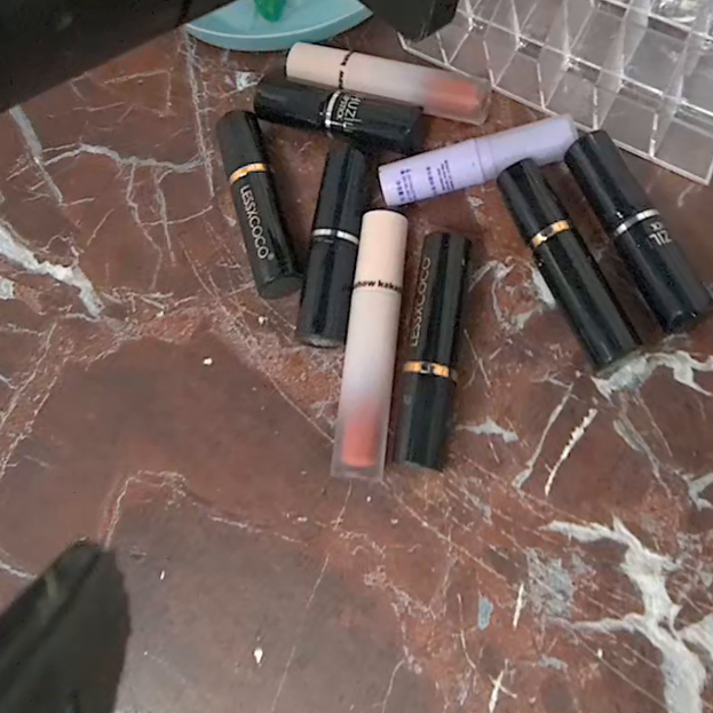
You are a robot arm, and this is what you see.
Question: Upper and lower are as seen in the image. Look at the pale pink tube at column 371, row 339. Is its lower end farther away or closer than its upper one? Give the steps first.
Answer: Ends: lower column 356, row 477; upper column 385, row 210
Axis, upper to lower (right, down, forward): x=-0.11, y=0.98, z=-0.14
Result: Closer.

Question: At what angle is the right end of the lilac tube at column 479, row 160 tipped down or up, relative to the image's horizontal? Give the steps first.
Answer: Ends: right column 577, row 129; left column 382, row 190
Result: Up by 17°.

